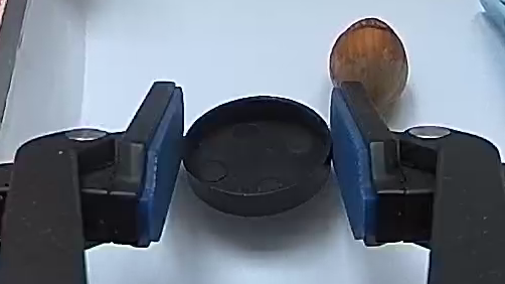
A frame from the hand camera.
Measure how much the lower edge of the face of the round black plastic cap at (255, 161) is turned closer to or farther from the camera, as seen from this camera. 28° closer
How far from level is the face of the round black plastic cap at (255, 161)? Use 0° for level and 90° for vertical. 7°
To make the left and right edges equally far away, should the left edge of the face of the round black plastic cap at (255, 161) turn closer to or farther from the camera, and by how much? Turn it 5° closer to the camera
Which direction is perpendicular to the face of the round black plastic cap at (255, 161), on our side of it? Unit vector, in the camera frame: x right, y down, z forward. x=-0.08, y=-0.49, z=-0.87
